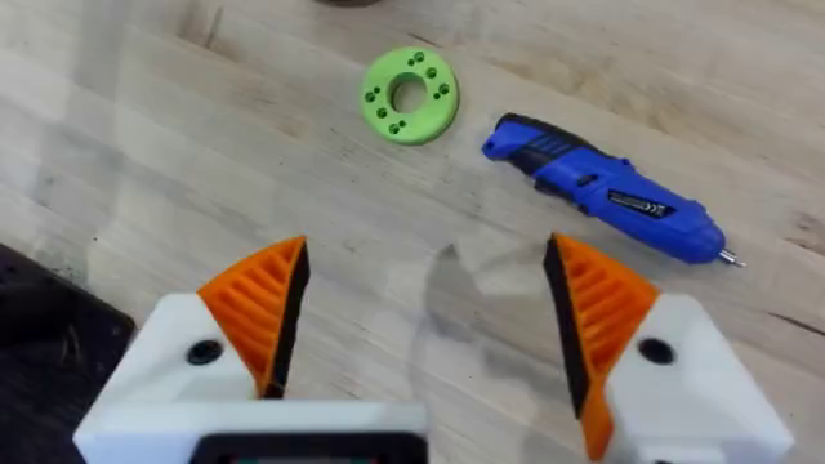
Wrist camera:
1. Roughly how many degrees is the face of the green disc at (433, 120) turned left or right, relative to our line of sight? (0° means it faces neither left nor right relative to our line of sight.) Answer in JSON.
{"direction": "left", "degrees": 9}
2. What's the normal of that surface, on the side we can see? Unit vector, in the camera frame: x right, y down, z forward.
(-0.20, -0.02, -0.98)
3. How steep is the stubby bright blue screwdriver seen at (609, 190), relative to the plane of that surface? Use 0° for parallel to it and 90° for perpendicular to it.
1°
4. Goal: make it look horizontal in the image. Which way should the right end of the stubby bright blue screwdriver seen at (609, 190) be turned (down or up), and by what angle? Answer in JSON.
{"turn": "up", "degrees": 31}
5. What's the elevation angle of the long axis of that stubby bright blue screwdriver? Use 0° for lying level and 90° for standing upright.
1°
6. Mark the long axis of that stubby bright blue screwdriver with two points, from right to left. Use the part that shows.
(741, 268) and (496, 123)
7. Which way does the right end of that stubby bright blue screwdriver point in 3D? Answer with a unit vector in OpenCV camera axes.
(0.82, 0.54, -0.19)
